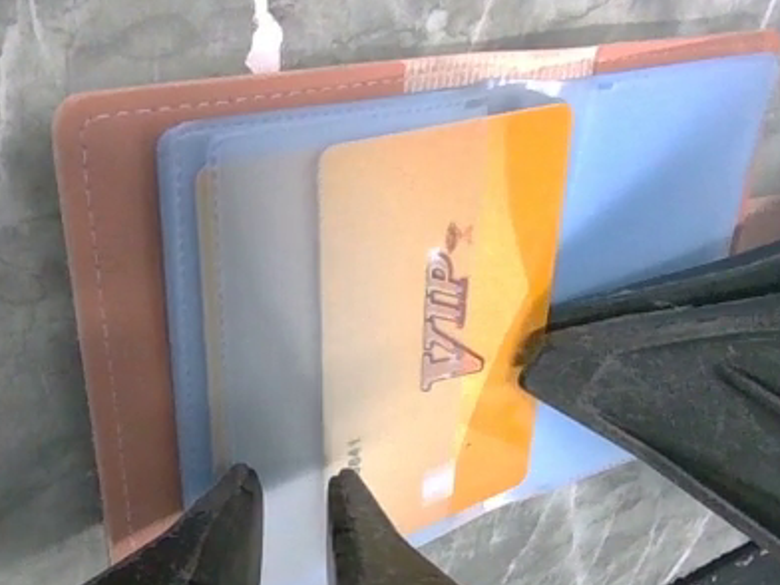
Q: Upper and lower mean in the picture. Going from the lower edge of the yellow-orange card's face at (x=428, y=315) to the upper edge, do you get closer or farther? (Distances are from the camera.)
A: Closer.
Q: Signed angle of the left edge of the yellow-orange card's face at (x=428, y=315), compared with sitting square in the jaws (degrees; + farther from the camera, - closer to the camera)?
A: -30
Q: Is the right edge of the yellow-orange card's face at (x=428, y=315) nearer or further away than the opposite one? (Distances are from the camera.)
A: Further away.
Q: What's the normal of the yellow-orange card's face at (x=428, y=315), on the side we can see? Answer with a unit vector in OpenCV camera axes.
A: (0.55, 0.36, -0.76)
